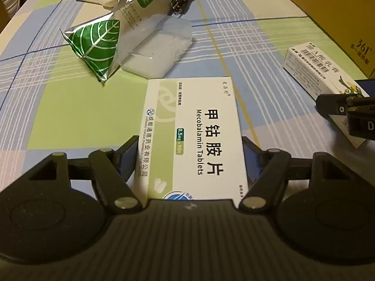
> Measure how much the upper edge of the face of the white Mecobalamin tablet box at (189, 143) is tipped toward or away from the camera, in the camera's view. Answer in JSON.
{"direction": "away", "degrees": 28}
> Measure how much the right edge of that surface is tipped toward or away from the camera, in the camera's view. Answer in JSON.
{"direction": "toward", "degrees": 3}
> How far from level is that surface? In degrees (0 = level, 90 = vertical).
2°
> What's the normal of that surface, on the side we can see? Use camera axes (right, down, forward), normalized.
[-0.05, -0.48, -0.88]
